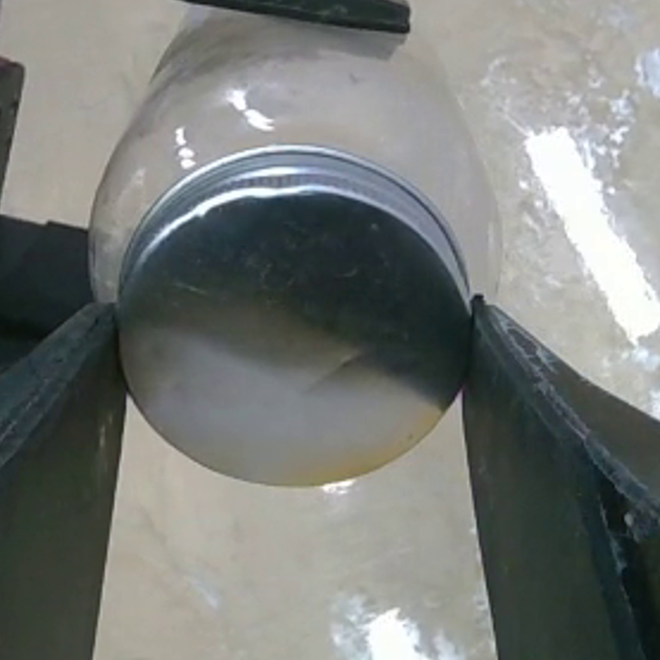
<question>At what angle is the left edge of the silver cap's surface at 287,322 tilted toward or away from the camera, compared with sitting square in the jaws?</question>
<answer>0 degrees</answer>
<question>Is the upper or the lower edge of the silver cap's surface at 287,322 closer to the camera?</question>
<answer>the upper edge</answer>
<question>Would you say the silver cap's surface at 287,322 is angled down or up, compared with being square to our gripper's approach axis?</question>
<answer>up</answer>
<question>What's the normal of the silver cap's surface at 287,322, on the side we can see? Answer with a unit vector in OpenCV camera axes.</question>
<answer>[0.02, 0.45, -0.89]</answer>
